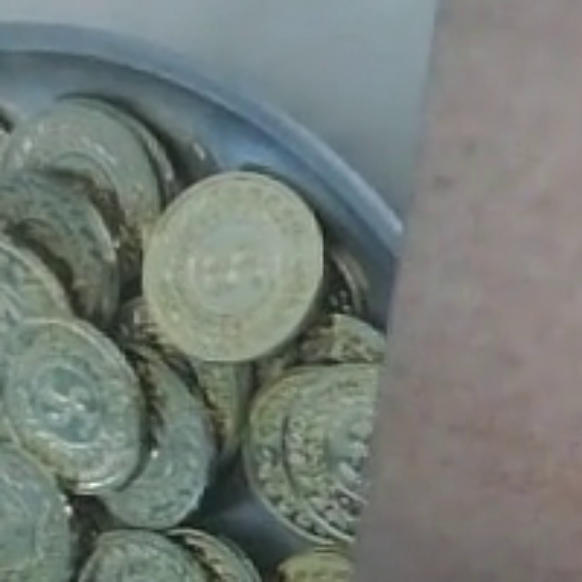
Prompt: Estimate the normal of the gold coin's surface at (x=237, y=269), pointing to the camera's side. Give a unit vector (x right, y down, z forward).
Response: x=-0.56, y=-0.15, z=-0.81

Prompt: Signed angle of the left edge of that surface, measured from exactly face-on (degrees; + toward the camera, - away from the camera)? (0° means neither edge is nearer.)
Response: -36

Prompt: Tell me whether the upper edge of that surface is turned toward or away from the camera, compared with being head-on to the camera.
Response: Away.

